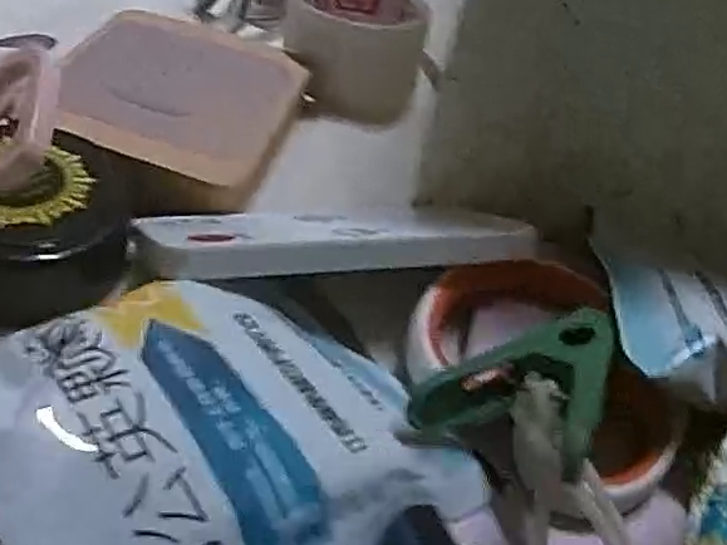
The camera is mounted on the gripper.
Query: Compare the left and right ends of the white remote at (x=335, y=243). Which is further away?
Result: Right.
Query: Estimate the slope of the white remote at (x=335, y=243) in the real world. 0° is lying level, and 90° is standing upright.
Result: 2°.
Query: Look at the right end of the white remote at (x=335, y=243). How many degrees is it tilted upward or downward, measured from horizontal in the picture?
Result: Up by 3°.
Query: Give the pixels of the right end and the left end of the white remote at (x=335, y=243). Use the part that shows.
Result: (x=535, y=235) and (x=134, y=253)
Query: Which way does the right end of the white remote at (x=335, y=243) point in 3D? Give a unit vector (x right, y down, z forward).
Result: (0.92, -0.05, 0.39)
